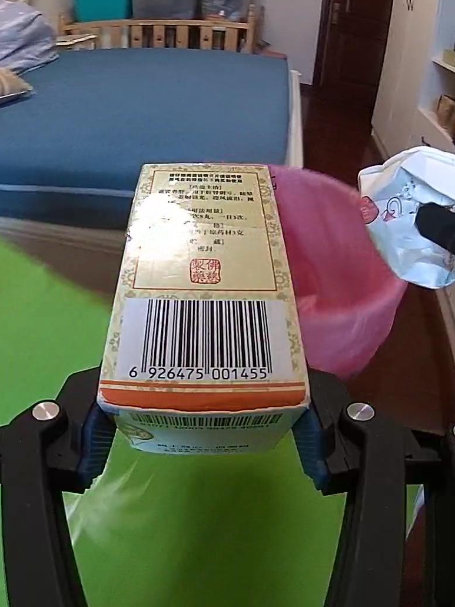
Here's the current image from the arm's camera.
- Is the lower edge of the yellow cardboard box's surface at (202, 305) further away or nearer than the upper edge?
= Nearer.
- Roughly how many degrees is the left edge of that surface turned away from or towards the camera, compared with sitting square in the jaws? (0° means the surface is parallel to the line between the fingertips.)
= Away from the camera by 1 deg.
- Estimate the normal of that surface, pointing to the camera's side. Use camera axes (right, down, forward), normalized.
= [0.04, -0.57, -0.82]
